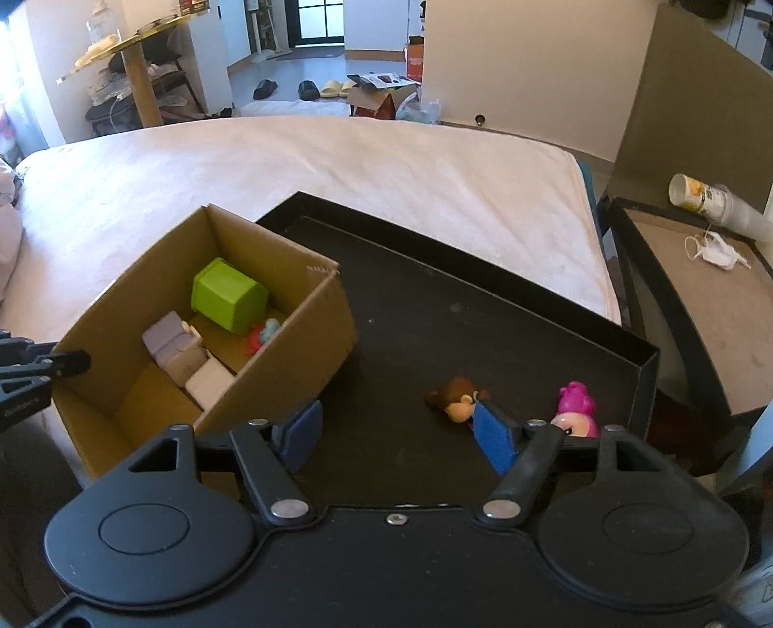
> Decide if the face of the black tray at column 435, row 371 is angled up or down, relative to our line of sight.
up
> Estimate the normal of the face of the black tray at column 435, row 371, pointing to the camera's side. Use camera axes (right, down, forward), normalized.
(-0.04, -0.59, -0.81)
